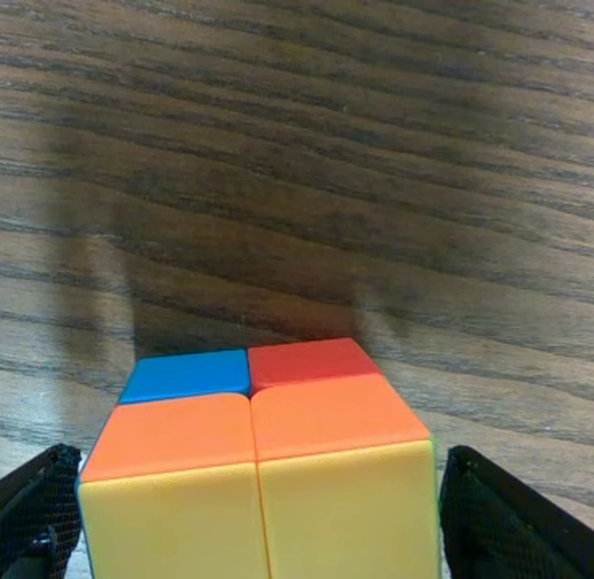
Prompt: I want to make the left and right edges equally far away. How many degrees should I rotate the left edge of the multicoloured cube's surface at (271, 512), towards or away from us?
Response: turn it 6 deg away from us

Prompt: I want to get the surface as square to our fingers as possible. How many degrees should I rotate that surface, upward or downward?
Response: turn it 19 deg downward

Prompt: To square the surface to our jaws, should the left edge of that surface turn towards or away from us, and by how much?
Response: turn it 3 deg away from us

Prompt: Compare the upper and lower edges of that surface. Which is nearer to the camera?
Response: the upper edge

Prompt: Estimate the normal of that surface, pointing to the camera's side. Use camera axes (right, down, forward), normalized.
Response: (0.14, 0.12, -0.98)

